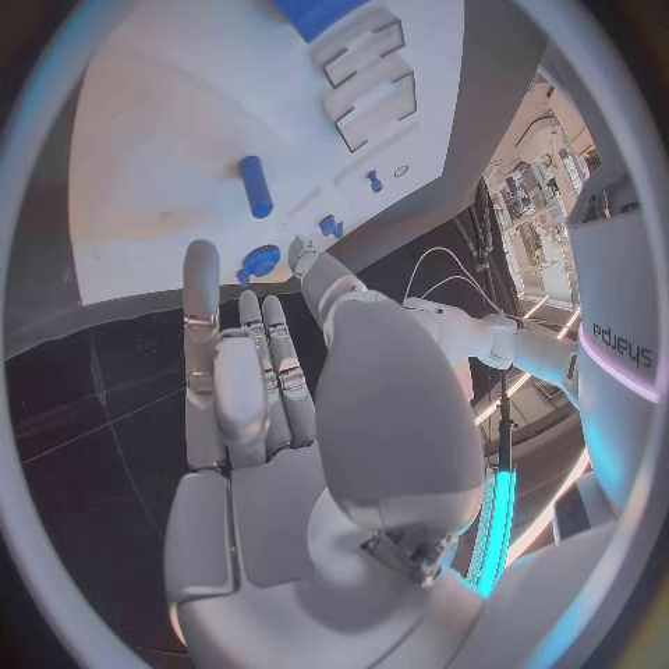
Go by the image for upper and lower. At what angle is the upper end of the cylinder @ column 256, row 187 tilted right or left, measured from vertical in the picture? left by 16 degrees
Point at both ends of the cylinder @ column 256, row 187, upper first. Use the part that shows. column 247, row 156 and column 264, row 216
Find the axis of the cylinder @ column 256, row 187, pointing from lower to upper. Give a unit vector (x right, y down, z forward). x=-0.38, y=-0.92, z=-0.04
